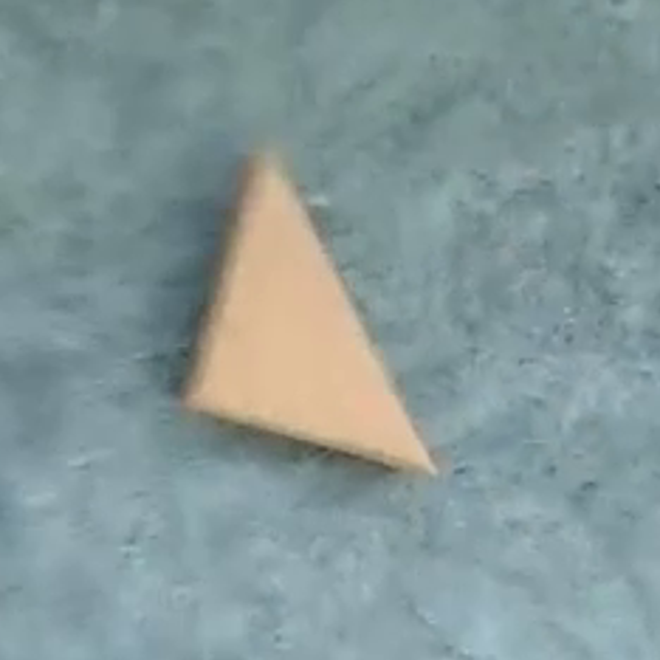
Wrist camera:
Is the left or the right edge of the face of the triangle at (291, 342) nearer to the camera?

Left.

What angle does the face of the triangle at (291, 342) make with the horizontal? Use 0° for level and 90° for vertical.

1°.

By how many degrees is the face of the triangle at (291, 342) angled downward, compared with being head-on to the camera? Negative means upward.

1

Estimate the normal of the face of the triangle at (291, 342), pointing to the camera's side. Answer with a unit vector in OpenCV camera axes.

x=0.28, y=0.00, z=-0.96

